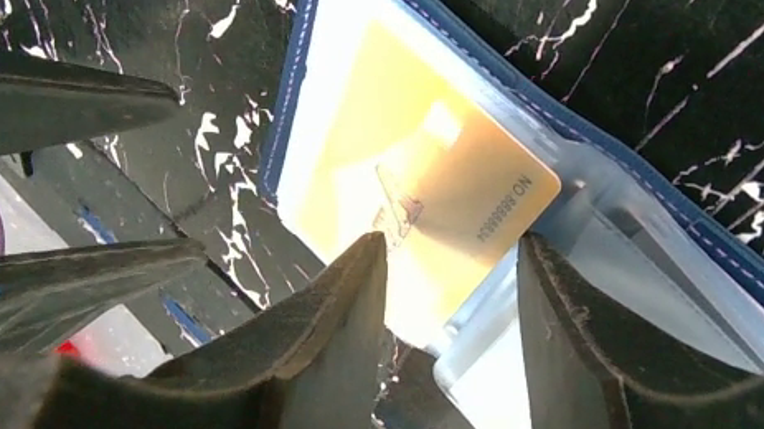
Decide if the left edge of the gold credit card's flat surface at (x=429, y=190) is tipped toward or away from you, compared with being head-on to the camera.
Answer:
Away from me
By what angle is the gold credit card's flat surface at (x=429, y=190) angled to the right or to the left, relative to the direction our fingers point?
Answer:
To the left by 37 deg
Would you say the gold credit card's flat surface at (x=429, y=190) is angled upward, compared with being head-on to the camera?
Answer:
No
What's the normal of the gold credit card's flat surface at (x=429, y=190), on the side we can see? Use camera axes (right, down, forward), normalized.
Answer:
[-0.66, 0.47, -0.59]
